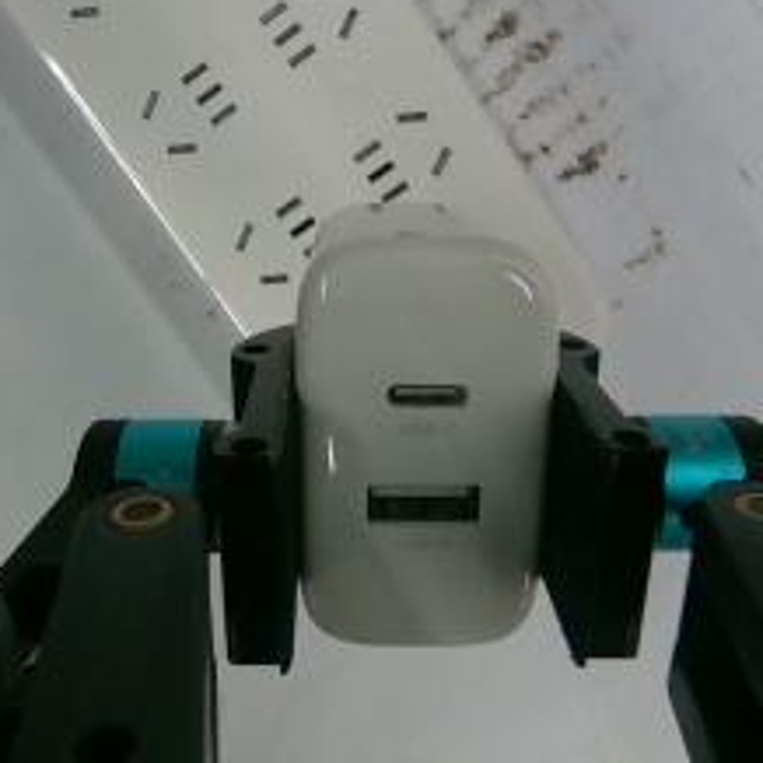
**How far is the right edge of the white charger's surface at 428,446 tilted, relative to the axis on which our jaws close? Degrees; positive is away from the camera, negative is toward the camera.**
-1

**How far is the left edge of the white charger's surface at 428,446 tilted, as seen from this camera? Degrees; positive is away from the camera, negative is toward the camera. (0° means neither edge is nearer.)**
-7

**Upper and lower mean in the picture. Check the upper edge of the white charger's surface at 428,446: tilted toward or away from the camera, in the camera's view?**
Toward the camera

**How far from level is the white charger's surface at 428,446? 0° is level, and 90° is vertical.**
4°

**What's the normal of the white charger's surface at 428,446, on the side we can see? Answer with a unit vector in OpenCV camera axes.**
x=0.05, y=0.29, z=-0.96

